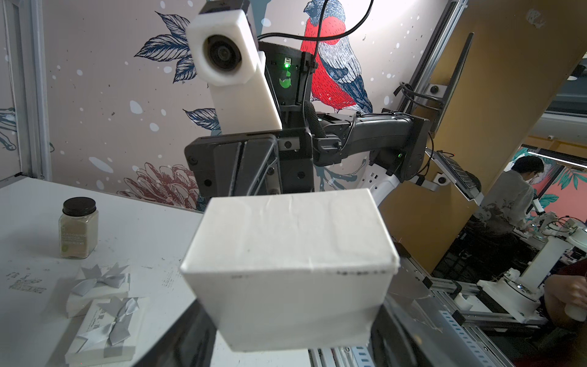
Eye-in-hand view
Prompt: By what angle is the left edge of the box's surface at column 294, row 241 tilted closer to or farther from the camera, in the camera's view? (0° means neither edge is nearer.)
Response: farther by 3°

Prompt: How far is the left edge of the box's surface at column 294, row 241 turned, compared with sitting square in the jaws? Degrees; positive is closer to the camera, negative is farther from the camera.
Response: -3

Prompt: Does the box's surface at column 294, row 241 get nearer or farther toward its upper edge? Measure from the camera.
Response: farther

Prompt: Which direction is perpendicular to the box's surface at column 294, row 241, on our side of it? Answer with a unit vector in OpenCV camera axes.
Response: (-0.05, -0.71, -0.70)

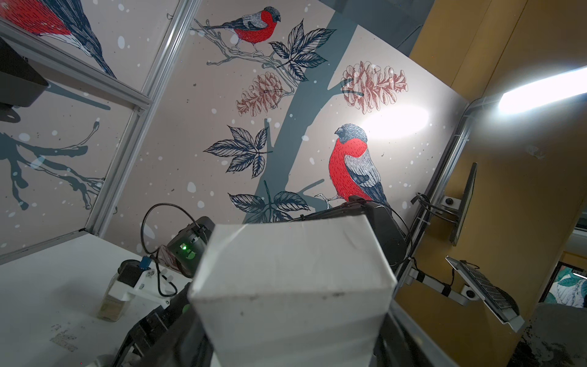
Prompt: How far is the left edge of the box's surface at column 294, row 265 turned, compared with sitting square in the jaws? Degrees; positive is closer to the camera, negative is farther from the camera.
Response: -1

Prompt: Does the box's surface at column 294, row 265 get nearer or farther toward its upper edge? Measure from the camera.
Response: farther

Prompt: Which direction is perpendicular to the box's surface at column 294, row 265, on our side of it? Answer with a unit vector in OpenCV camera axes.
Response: (-0.02, -0.82, -0.57)

